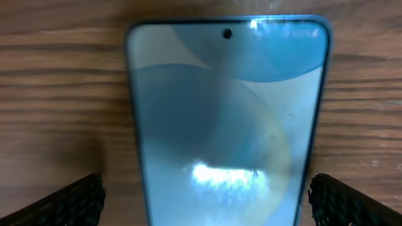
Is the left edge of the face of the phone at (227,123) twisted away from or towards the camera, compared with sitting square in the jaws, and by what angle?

Away from the camera by 1 deg

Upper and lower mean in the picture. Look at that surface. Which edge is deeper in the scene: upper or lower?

The lower edge

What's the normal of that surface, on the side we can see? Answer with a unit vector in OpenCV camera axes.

[-0.02, 0.32, -0.95]

